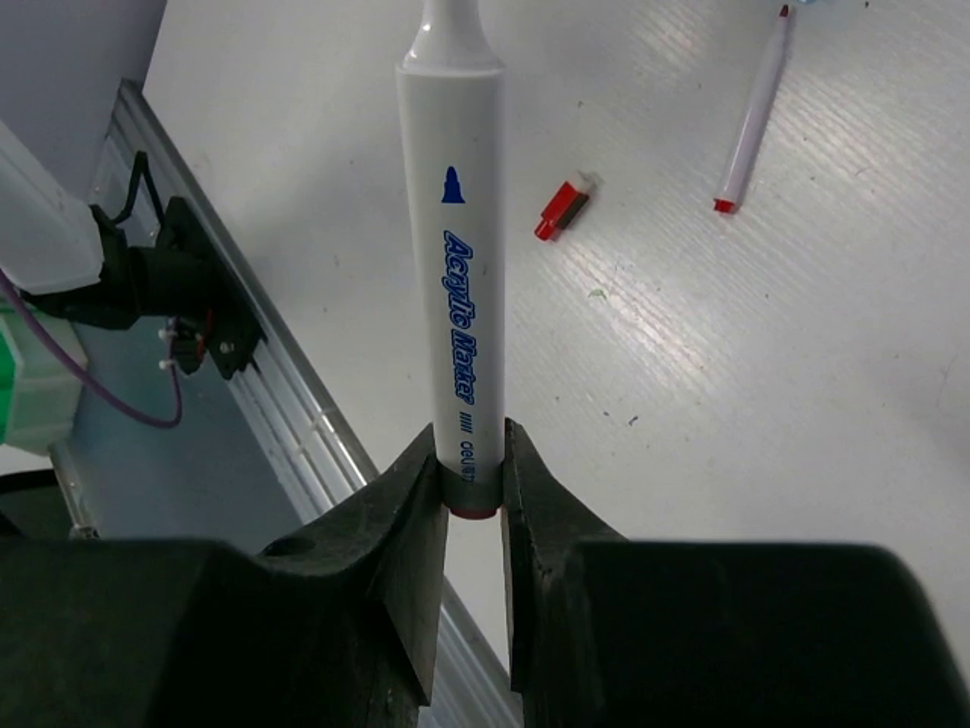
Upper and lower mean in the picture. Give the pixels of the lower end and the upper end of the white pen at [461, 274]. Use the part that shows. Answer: [471, 518] and [449, 0]
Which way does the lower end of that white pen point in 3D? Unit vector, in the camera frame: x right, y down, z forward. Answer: [0.01, 0.73, 0.68]
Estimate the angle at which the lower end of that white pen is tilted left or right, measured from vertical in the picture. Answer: 2° right
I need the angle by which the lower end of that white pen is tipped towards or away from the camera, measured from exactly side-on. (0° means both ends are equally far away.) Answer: 41° away from the camera
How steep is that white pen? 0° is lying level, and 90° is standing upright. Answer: 30°
